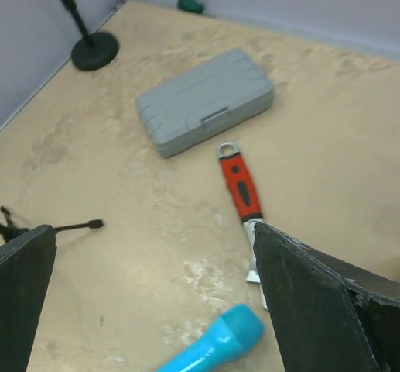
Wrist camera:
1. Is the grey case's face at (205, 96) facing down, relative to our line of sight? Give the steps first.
Normal (right, down, forward): [-0.16, -0.46, -0.87]
Result: No
